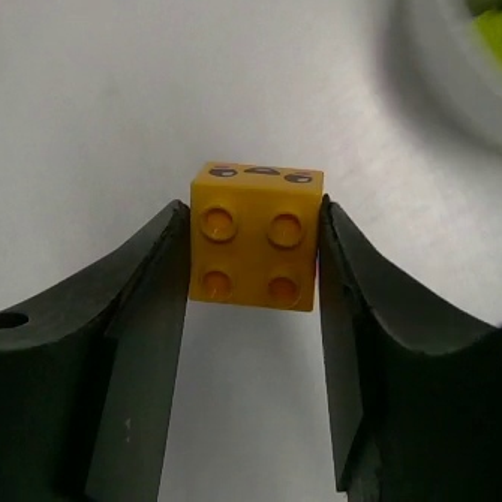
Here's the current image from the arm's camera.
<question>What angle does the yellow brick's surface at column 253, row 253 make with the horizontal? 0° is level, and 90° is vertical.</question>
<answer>15°.</answer>
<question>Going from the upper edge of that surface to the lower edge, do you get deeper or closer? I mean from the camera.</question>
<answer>Deeper.</answer>
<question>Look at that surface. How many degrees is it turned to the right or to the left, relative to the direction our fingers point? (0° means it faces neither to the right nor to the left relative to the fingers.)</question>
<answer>Left by 5°.</answer>
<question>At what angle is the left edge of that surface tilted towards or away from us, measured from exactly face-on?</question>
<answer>Away by 7°.</answer>
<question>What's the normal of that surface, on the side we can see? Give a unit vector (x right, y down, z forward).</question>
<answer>[-0.12, 0.33, -0.93]</answer>
